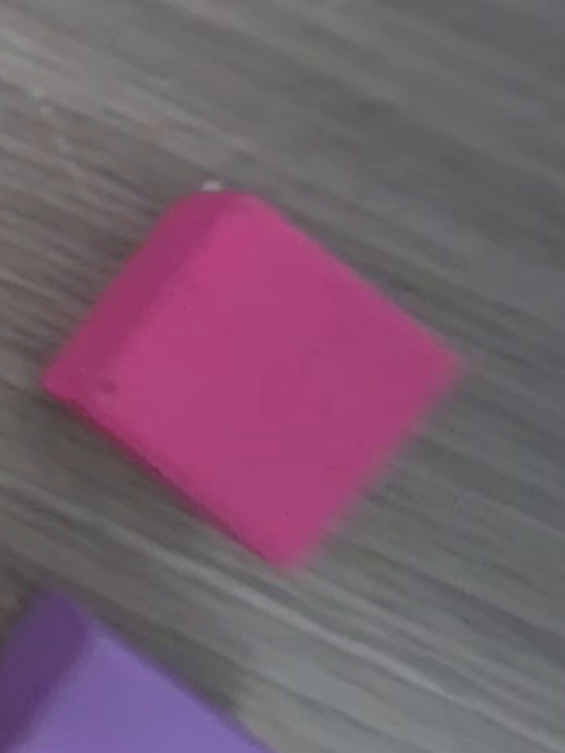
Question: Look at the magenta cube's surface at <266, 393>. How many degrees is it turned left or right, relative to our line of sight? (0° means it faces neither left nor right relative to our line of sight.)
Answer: Right by 30°.

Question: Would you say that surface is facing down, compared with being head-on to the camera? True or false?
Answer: True.

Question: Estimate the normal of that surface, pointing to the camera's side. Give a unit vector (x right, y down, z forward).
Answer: (0.51, 0.14, -0.85)

